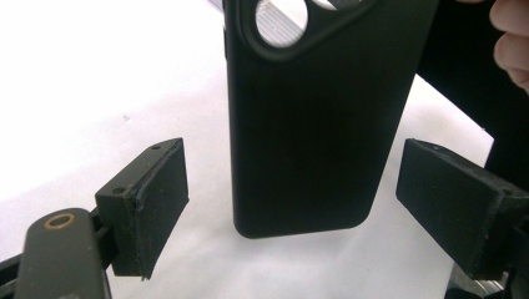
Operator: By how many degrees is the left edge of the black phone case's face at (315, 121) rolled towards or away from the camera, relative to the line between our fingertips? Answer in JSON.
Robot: {"direction": "towards", "degrees": 11}
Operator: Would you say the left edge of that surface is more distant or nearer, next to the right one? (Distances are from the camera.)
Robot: Nearer.
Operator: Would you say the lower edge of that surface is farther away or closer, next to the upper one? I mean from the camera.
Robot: Farther away.
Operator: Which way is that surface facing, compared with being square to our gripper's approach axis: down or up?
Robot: Down.
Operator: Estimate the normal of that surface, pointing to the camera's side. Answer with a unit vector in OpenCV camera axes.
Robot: [0.19, 0.51, -0.84]
